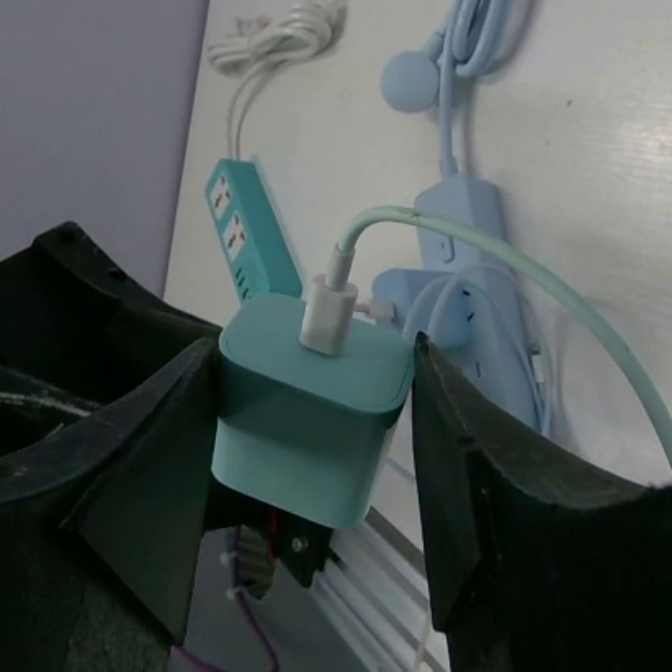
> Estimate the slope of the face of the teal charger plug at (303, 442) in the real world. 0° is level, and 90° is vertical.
47°
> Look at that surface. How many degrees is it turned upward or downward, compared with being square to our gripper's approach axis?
21° up
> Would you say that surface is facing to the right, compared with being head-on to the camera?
no
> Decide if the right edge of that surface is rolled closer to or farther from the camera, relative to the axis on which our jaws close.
closer
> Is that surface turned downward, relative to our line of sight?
yes
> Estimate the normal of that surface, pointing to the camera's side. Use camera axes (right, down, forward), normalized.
x=-0.26, y=0.55, z=-0.79
